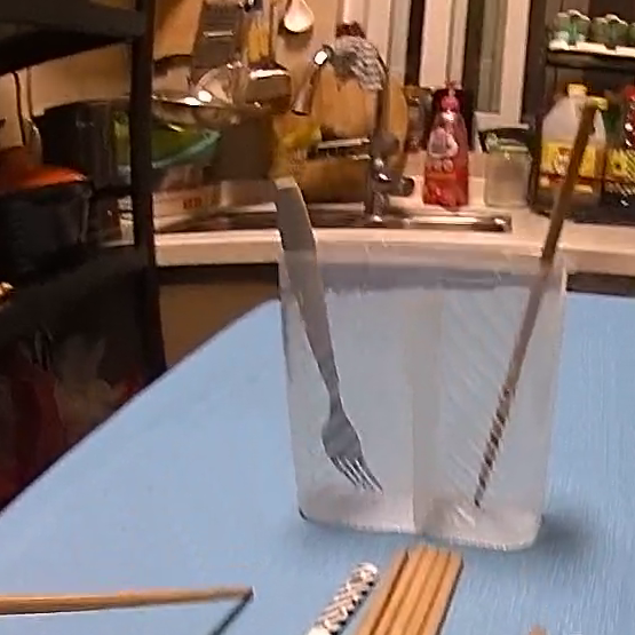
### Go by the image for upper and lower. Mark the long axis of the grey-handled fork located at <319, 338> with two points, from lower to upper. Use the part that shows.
<357, 497> and <288, 178>

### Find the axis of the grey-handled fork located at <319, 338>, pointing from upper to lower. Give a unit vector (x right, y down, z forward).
[0.22, 0.96, 0.18]

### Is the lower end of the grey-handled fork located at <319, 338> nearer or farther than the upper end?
Farther.

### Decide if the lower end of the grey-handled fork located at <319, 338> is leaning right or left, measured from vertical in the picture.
Right.

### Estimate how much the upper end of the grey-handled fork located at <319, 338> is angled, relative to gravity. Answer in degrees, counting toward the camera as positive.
-4

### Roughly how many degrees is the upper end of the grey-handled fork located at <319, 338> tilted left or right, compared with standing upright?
Left by 10°.

